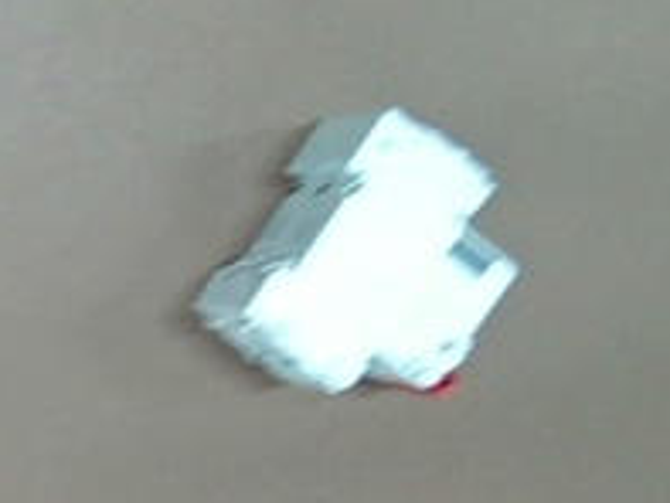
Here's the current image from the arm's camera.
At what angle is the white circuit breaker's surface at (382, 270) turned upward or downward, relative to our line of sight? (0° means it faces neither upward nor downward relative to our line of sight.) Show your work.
Normal (right, down, forward): x=0.51, y=0.05, z=-0.86
Result: 4 deg down
